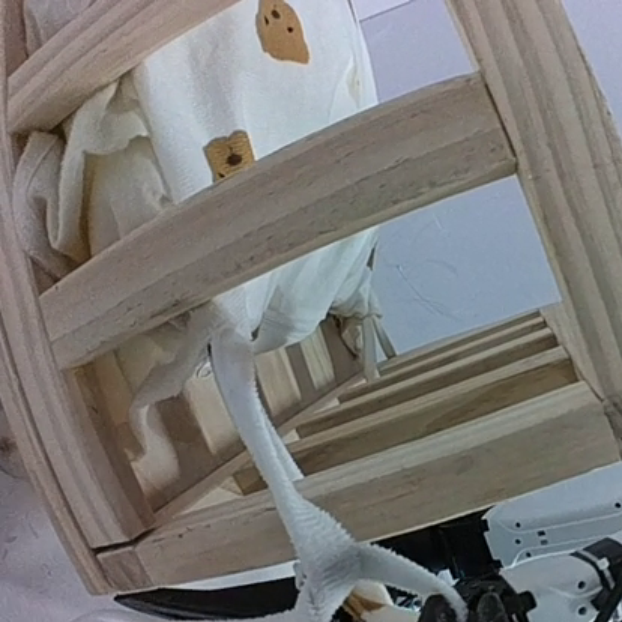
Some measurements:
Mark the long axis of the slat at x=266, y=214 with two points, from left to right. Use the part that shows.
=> x=47, y=342 and x=499, y=117
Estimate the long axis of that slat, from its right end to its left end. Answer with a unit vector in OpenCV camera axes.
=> x=-0.87, y=0.36, z=0.34
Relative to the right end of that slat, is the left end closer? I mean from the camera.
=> No.
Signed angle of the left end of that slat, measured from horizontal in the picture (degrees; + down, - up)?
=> 26
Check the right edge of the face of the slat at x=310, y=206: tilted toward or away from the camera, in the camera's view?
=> Toward the camera.
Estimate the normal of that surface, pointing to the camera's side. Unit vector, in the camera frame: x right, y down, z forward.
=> x=-0.34, y=0.07, z=-0.94
